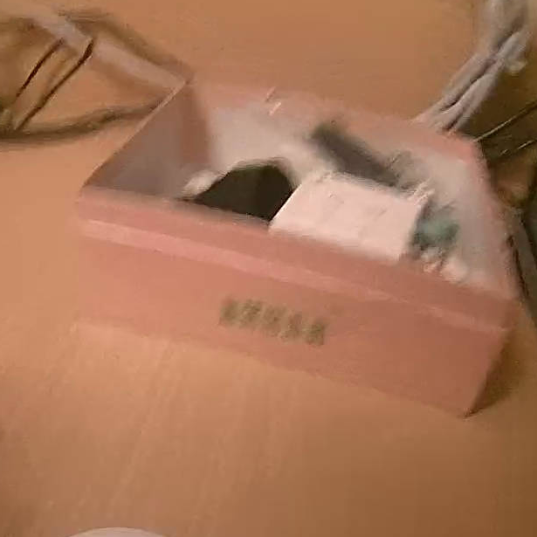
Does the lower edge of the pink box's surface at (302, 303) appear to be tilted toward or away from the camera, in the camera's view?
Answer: Away.
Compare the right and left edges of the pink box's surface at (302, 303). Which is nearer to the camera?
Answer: Right.
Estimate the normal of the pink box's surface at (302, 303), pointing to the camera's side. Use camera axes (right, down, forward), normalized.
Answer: (-0.20, 0.44, -0.87)
